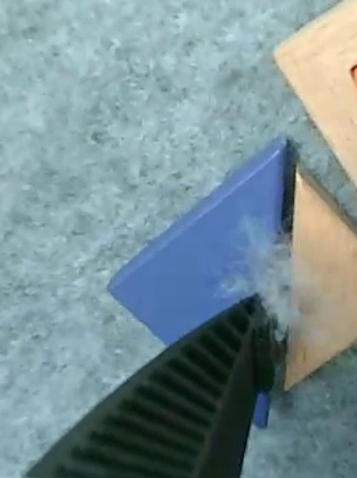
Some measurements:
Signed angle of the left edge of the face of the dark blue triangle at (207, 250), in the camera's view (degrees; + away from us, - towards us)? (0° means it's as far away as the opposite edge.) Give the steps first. Normal (right, down, forward): (-0.21, 0.46, -0.86)
Result: 11
